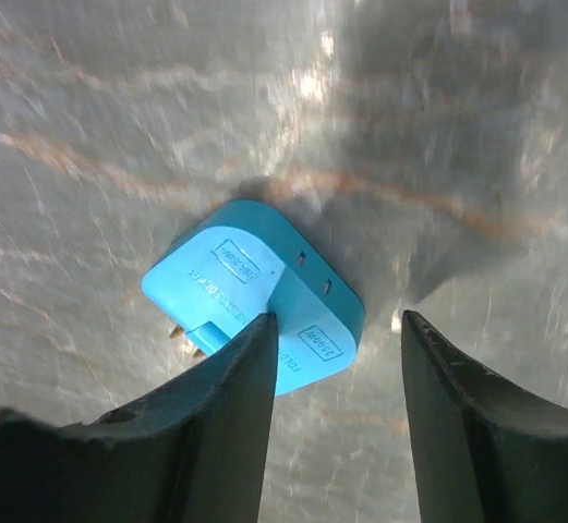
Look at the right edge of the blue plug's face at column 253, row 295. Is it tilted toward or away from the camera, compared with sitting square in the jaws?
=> toward
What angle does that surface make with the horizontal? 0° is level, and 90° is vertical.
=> 6°
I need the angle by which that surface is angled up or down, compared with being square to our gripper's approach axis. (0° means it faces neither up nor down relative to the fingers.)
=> 20° up
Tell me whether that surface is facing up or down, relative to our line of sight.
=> down
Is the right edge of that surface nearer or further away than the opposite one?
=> nearer
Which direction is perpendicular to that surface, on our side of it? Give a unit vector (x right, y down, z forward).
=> (-0.27, 0.50, -0.82)
